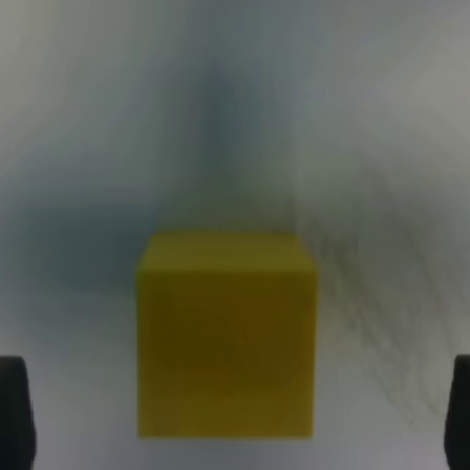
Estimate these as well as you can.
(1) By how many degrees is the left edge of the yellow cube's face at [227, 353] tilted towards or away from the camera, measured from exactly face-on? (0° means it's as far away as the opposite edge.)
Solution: 1° towards
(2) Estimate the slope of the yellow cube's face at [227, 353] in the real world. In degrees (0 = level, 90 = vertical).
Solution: 2°
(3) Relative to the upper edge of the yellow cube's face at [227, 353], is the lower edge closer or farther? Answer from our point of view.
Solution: farther
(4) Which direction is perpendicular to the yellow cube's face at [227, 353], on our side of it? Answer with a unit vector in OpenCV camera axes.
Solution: x=0.02, y=0.18, z=-0.98
